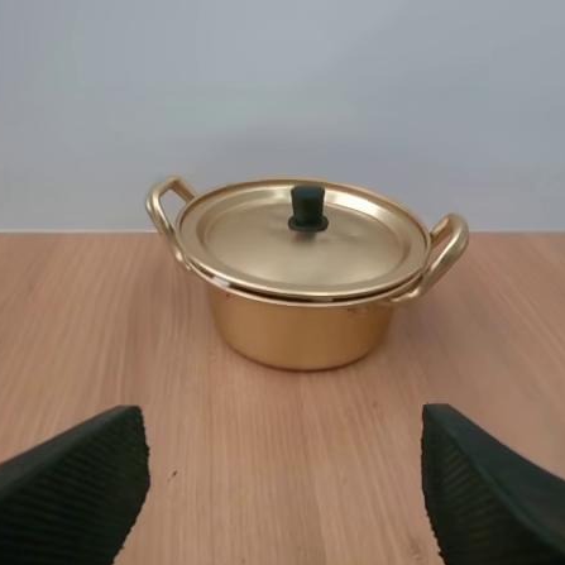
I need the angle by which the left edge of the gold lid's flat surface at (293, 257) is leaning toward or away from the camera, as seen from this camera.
Toward by 4 degrees.
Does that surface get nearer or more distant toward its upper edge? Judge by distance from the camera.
More distant.
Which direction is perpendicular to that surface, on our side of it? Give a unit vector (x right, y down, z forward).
[0.02, -0.83, -0.55]
